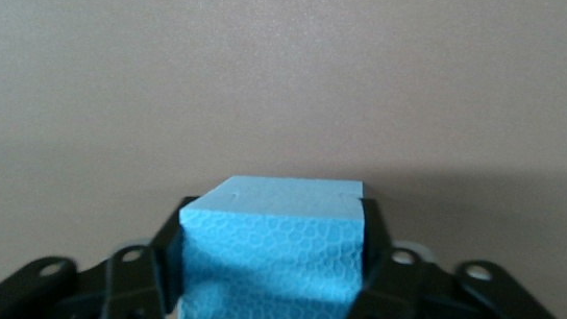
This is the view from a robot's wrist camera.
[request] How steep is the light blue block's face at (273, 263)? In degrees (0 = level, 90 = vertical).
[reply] 2°
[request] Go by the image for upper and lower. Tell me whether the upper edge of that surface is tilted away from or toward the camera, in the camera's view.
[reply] toward
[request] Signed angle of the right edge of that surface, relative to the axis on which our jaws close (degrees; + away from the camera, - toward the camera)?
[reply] -6
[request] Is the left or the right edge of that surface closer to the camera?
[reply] right
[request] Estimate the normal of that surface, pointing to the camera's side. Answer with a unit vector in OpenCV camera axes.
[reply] [-0.16, 0.11, -0.98]
